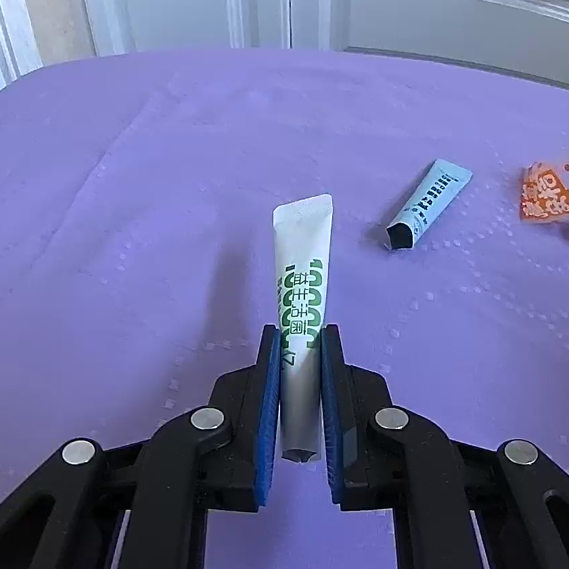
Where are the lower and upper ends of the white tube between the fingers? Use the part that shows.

x=298, y=461 and x=304, y=194

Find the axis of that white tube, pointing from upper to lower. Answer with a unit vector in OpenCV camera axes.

x=-0.04, y=0.84, z=-0.54

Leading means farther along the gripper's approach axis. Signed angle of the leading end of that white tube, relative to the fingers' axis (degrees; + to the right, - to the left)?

1

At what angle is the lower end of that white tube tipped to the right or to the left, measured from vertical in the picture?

To the left by 1 degree.

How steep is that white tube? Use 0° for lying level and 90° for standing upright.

4 degrees.

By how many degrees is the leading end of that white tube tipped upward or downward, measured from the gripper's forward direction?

Upward by 36 degrees.

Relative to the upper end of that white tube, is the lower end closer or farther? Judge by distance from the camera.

Closer.

